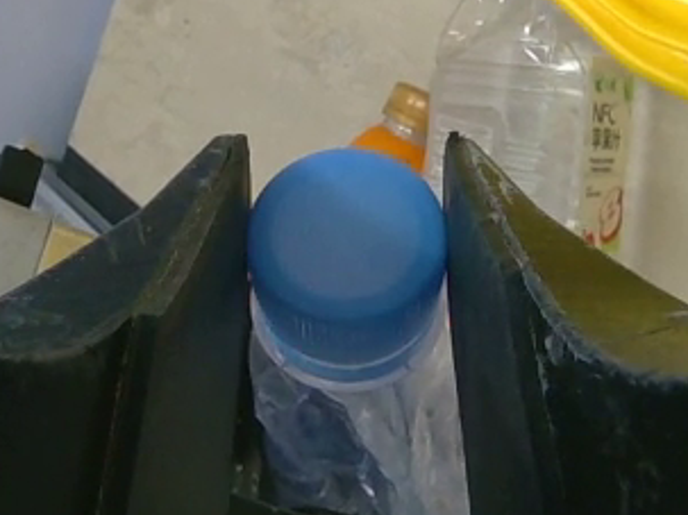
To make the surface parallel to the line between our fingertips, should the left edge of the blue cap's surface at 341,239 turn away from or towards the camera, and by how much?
turn it away from the camera by 4 degrees

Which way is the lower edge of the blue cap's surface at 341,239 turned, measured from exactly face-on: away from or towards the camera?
towards the camera

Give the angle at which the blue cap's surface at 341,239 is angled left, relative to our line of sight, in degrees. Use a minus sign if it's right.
-3

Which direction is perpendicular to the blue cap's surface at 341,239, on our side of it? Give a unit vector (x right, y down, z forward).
(0.05, -0.33, -0.94)

